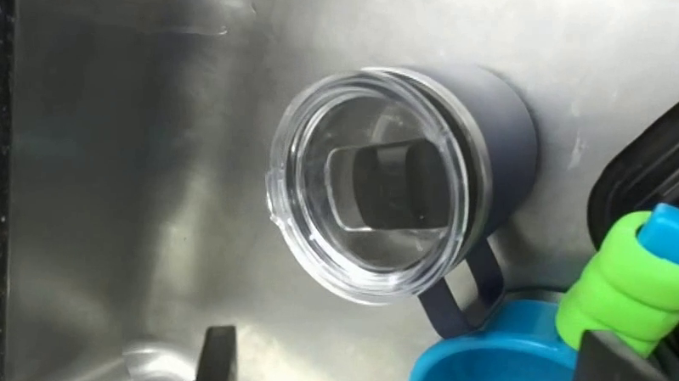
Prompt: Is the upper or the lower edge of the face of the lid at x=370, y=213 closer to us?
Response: Upper

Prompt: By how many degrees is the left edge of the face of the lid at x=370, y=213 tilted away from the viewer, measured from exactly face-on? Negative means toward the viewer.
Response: 34

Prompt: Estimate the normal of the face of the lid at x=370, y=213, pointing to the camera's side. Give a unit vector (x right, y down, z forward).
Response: x=-0.58, y=0.22, z=-0.78

